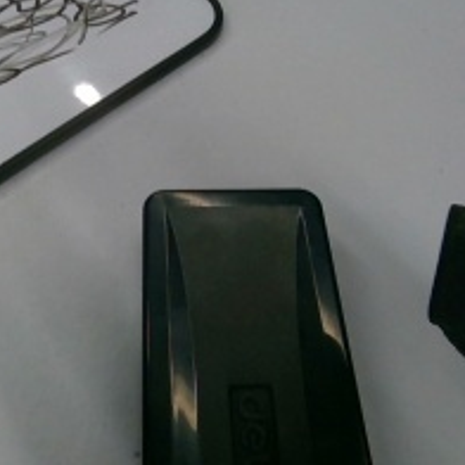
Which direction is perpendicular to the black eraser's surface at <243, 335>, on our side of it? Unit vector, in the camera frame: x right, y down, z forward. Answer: x=0.14, y=-0.42, z=-0.90
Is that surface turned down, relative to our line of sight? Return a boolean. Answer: false
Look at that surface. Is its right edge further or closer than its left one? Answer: further
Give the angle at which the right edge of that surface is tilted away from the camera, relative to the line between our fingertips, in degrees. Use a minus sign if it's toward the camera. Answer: -2
